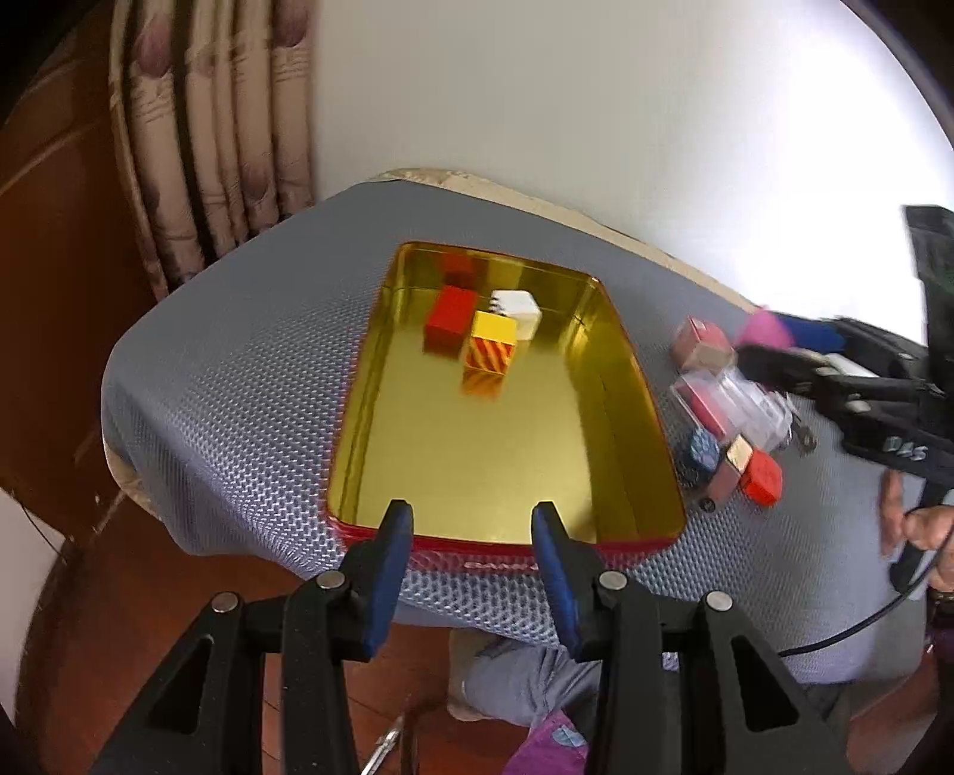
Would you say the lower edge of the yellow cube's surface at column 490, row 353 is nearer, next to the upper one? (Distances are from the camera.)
no
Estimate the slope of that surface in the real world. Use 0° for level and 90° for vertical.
89°
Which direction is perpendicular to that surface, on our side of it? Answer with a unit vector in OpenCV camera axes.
x=-0.15, y=0.72, z=-0.68
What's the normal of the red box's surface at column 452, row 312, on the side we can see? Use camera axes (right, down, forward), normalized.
x=0.15, y=-0.60, z=-0.78
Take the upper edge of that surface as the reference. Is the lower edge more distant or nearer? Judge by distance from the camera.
nearer
